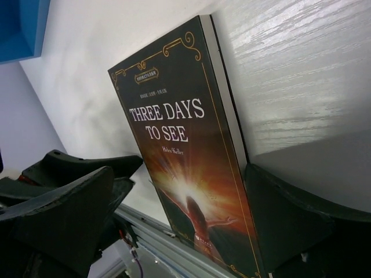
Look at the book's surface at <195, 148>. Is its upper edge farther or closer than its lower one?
closer

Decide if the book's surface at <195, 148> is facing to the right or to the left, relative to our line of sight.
left

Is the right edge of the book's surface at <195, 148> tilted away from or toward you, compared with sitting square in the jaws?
toward

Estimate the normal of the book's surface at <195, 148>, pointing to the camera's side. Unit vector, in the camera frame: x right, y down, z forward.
(-0.74, 0.41, -0.53)

